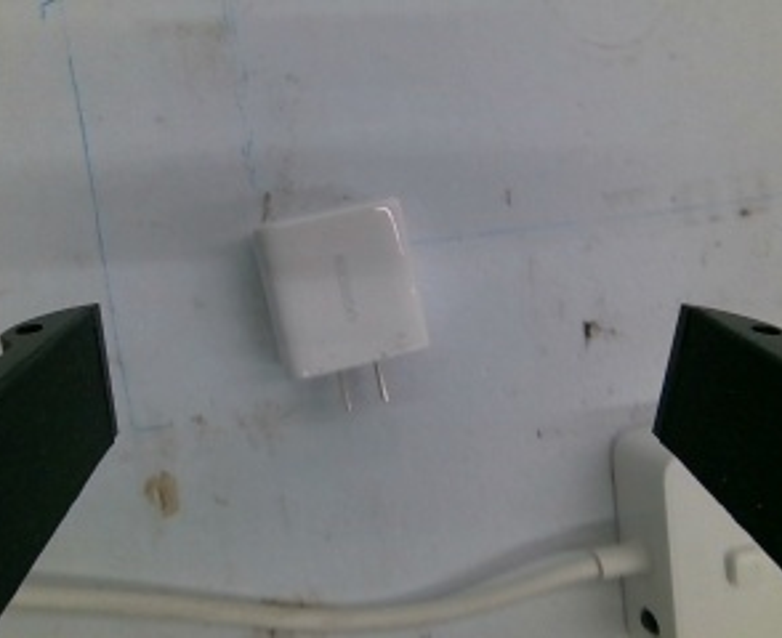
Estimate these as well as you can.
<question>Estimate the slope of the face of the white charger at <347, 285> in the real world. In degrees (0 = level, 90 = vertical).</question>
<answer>7 deg</answer>
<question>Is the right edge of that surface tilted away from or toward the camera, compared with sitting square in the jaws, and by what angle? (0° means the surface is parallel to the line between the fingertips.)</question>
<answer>Away from the camera by 1 deg</answer>
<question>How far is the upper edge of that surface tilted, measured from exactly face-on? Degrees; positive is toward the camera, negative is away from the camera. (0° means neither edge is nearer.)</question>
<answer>-4</answer>
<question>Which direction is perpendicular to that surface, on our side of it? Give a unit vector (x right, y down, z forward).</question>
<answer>(0.11, -0.01, -0.99)</answer>
